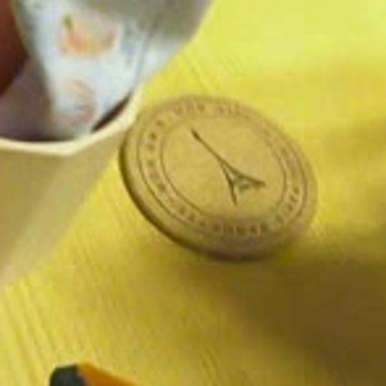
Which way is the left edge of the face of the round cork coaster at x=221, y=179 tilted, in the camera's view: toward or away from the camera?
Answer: toward
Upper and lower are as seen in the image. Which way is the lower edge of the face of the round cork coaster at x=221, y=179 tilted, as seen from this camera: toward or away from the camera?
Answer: toward
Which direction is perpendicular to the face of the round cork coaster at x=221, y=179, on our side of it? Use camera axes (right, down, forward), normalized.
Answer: (0.40, -0.50, -0.76)
